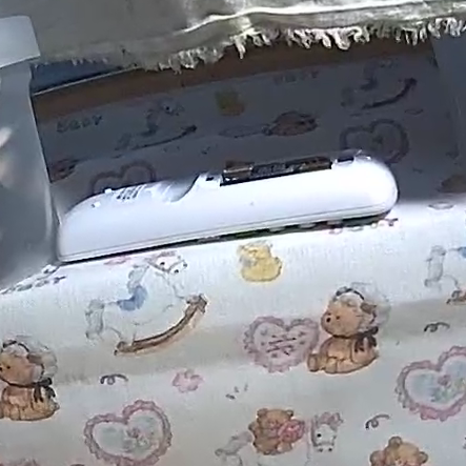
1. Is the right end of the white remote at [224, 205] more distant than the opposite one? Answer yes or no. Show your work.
Ends: right [396, 180]; left [52, 237]
Axis, left to right (right, down, forward): (0.97, -0.16, -0.18)
Result: No
